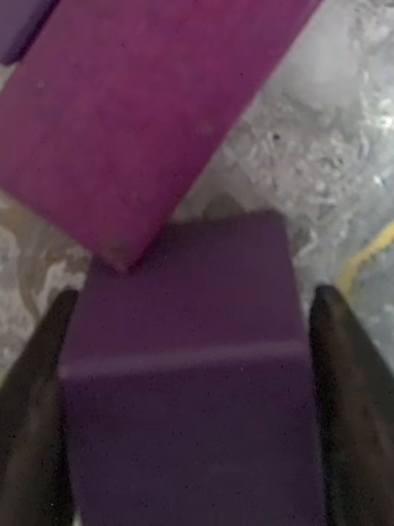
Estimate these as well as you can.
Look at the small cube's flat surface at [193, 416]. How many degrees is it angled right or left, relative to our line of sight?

Left by 2 degrees.

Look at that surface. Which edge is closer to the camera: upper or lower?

Upper.

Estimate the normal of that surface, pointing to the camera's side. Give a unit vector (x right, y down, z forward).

[-0.03, 0.49, -0.87]

